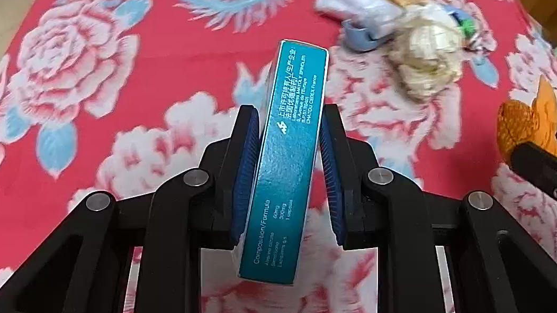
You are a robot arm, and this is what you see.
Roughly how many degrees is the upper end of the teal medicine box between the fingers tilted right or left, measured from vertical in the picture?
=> Right by 8 degrees
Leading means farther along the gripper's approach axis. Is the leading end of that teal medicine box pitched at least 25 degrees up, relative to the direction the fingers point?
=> Yep
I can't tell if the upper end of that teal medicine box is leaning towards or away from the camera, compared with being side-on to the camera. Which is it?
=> Away
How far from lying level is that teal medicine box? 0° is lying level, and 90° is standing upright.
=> 9 degrees
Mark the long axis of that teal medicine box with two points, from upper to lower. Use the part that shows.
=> (301, 41) and (266, 282)
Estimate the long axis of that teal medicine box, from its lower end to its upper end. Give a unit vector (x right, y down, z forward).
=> (0.14, -0.97, 0.20)
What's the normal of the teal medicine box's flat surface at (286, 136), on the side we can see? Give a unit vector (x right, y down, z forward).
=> (0.15, -0.19, -0.97)
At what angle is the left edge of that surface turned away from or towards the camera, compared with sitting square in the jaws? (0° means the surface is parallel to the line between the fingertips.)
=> Towards by 10 degrees
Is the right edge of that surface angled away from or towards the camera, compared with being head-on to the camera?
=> Away
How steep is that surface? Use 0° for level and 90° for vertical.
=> 9 degrees
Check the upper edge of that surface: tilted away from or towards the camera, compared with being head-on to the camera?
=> Away
